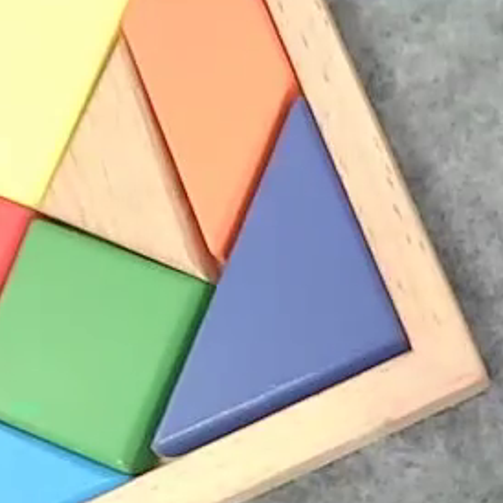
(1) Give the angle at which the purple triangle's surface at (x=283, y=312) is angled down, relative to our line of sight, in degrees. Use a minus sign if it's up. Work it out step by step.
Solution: Normal (right, down, forward): (-0.41, -0.29, -0.87)
Result: -15
